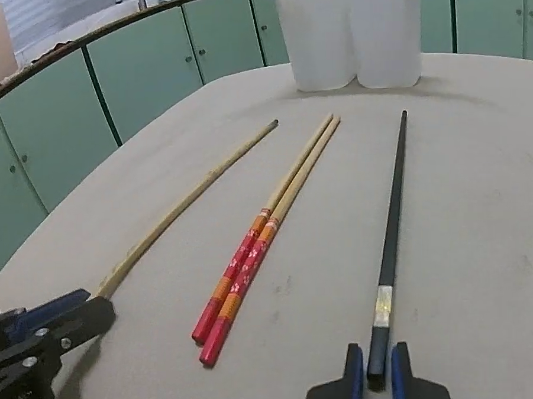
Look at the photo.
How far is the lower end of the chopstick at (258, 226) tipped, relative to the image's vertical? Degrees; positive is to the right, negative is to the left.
-31
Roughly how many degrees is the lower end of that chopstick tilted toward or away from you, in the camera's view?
toward by 50°
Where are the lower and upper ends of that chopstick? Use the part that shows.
(194, 342) and (332, 114)
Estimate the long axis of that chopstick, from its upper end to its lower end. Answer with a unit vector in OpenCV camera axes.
[-0.37, 0.57, -0.73]
